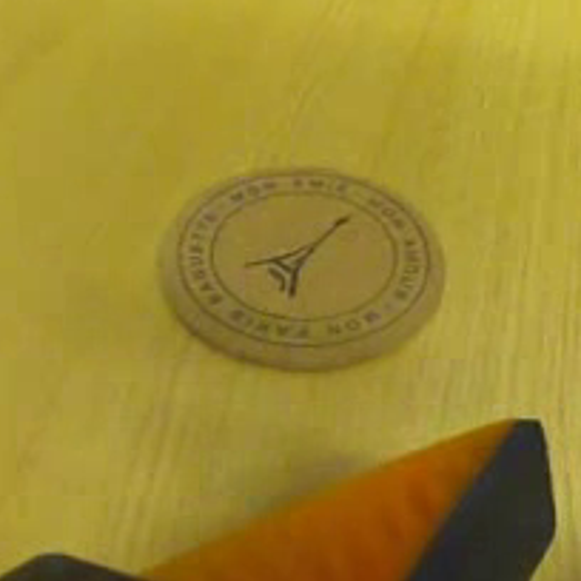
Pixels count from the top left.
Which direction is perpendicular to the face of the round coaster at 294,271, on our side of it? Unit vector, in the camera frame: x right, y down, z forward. x=-0.06, y=-0.62, z=-0.78
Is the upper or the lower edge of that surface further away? The upper edge
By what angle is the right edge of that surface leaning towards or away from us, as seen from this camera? Towards us by 4°
